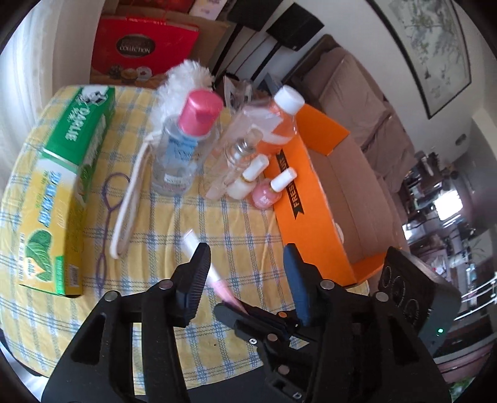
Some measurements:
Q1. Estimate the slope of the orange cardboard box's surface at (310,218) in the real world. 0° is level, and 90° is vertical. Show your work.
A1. Normal (right, down, forward): (-0.89, 0.01, -0.46)
Up: (0.51, -0.43, -0.74)
Result: 84°

